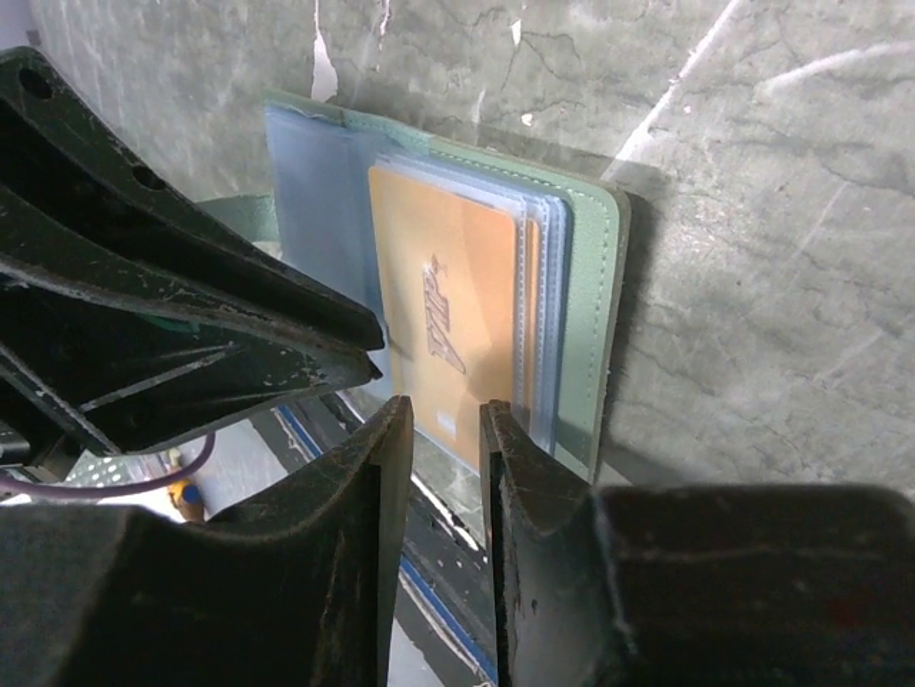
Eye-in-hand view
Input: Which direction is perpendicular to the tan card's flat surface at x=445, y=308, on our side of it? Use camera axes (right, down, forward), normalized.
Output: x=-0.74, y=0.38, z=-0.56
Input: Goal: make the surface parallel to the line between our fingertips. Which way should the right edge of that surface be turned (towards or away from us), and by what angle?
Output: turn it away from us by 47 deg
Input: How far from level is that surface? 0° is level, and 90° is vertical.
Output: 3 deg
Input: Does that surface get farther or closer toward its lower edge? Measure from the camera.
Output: farther
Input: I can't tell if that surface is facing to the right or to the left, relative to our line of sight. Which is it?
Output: left
